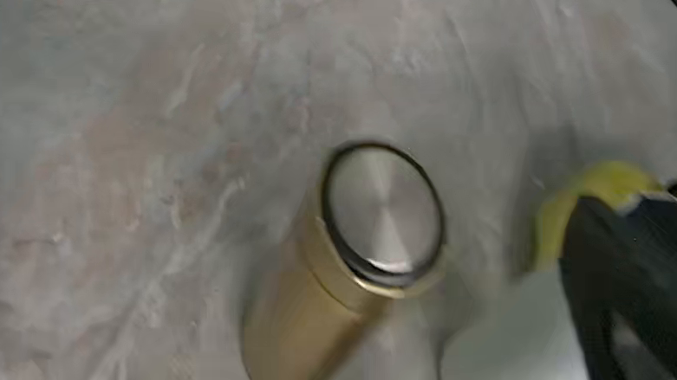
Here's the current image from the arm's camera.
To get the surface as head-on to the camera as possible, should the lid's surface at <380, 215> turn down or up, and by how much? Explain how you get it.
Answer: Normal (right, down, forward): (0.24, -0.33, -0.91)
Result: turn it down by 19 deg
